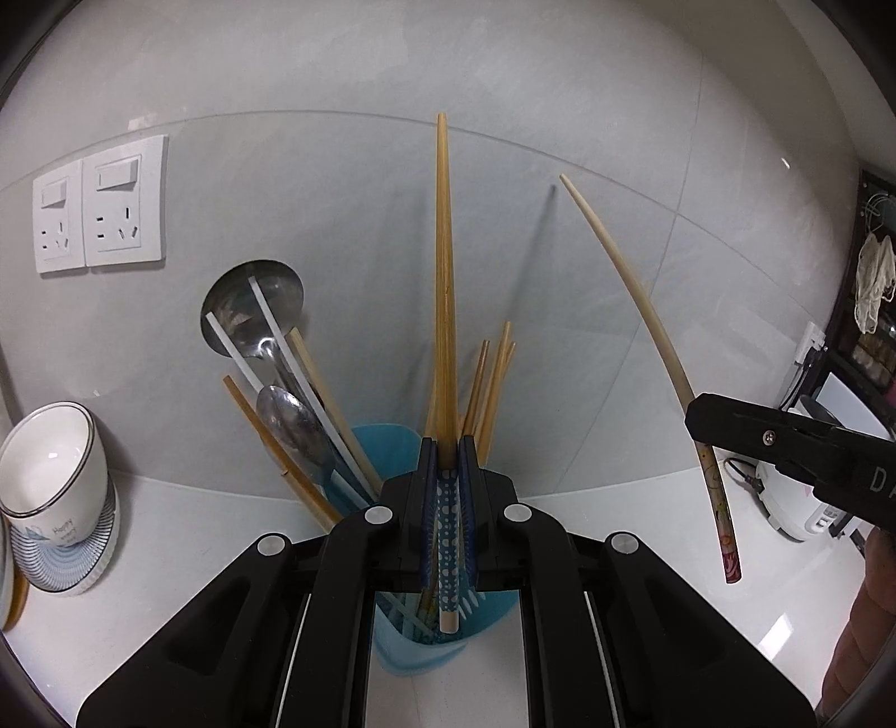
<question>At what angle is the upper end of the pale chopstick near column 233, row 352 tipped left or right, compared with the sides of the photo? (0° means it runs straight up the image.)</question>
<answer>34 deg left</answer>
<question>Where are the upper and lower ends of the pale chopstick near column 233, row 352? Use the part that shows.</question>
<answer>column 207, row 312 and column 260, row 390</answer>
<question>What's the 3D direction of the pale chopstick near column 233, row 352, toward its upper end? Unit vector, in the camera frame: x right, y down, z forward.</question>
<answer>[-0.40, -0.79, -0.46]</answer>
